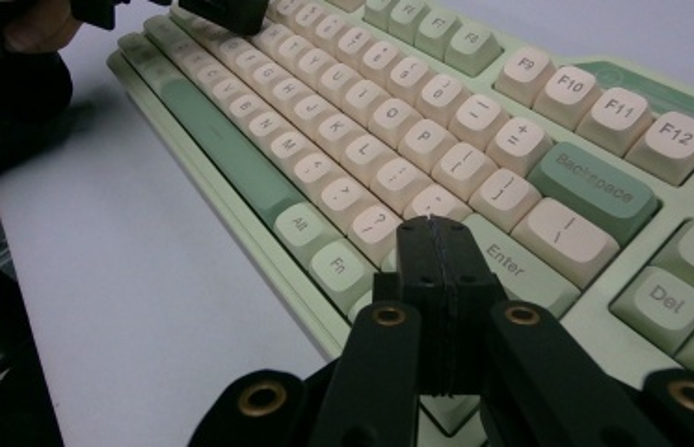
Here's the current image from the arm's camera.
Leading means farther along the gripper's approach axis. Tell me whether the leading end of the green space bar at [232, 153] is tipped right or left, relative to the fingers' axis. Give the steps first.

Ends: upper [168, 83]; lower [289, 213]
Axis, lower to upper (right, down, forward): x=-0.59, y=-0.57, z=0.57
Fingers: x=0.10, y=-0.31, z=0.95
Result: left

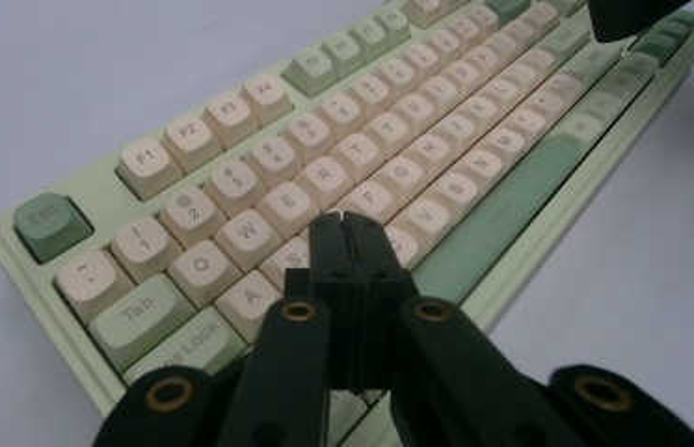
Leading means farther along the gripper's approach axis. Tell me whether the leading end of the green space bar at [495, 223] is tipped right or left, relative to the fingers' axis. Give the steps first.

Ends: upper [573, 139]; lower [426, 297]
Axis, lower to upper (right, down, forward): x=0.67, y=-0.56, z=0.49
Fingers: x=-0.11, y=-0.30, z=0.95
Result: right

